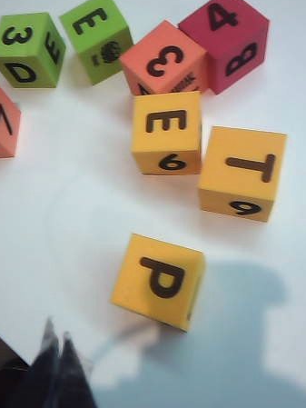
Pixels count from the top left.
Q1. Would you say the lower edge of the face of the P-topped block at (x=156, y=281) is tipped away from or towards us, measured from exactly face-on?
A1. towards us

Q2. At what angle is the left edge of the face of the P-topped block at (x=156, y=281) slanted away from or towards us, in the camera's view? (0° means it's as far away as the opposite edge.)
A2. 8 degrees away from us

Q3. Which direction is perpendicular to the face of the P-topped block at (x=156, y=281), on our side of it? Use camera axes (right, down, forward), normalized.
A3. [-0.14, -0.33, -0.93]

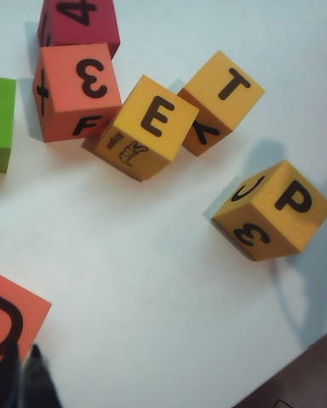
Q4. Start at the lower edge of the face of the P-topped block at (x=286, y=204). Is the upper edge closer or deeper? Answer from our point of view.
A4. deeper

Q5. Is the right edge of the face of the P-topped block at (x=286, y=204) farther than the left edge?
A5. yes

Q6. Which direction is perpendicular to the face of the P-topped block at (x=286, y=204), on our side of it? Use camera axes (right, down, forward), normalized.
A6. [0.43, -0.27, -0.86]

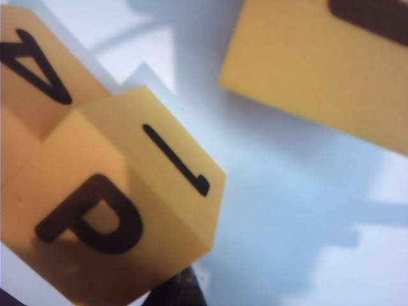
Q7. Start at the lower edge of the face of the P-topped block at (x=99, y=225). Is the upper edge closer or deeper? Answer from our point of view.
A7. closer

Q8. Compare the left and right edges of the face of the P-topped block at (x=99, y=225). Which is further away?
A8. the left edge

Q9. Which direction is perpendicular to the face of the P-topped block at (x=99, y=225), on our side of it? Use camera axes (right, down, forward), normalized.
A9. [-0.10, 0.30, -0.95]

